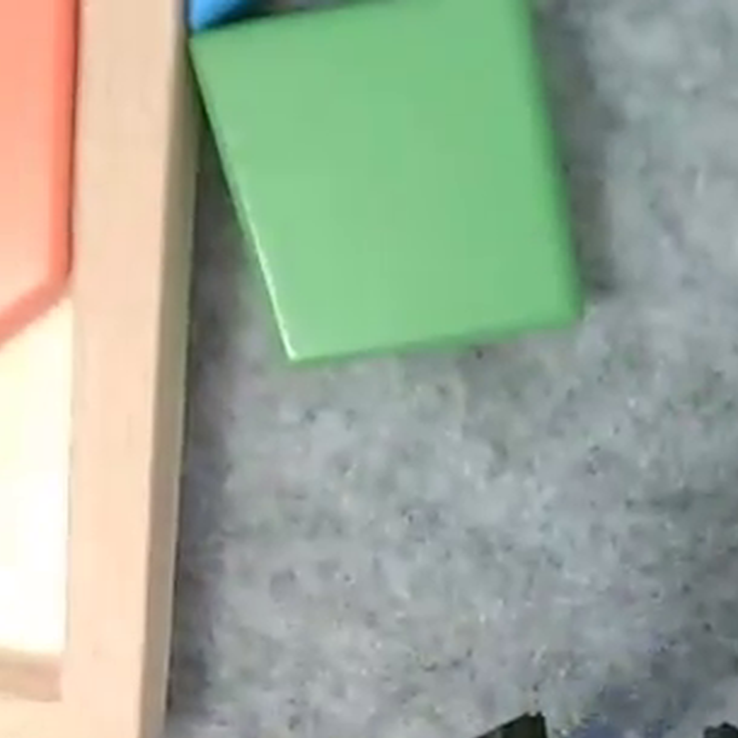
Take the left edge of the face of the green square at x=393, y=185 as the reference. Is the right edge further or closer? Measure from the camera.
Closer.

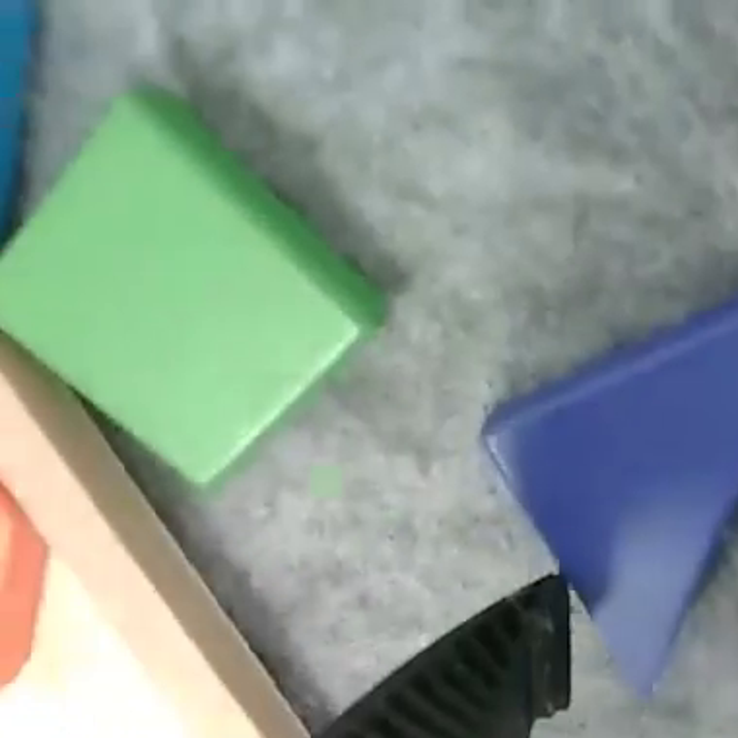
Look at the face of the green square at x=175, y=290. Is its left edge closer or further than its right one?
Further.

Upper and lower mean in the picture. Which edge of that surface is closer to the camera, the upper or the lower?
The upper edge.

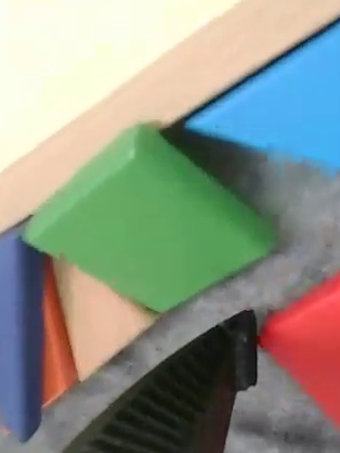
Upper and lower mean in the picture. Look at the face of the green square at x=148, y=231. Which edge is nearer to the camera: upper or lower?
The upper edge.

